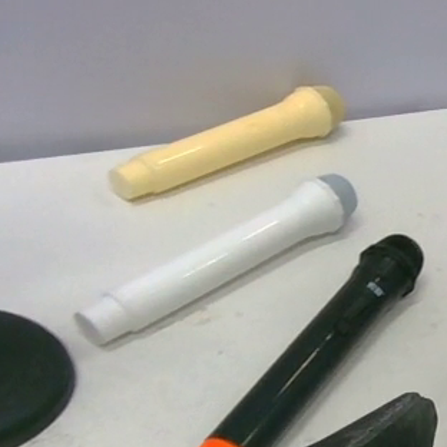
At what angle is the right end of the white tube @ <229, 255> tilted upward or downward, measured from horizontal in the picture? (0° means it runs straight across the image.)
28° upward.
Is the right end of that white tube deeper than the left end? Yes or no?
Yes.
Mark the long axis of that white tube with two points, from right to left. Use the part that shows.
<353, 189> and <85, 333>
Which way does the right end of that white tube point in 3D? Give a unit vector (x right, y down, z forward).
x=0.76, y=-0.45, z=0.46
